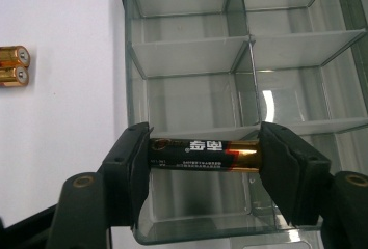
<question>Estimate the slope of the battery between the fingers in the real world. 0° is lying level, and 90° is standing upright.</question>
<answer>3°.</answer>
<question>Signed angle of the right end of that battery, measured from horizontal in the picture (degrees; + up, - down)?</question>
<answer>-3</answer>
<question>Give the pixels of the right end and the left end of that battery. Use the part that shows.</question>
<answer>(261,158) and (148,153)</answer>
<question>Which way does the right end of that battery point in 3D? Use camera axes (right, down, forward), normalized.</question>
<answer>[1.00, 0.04, -0.07]</answer>
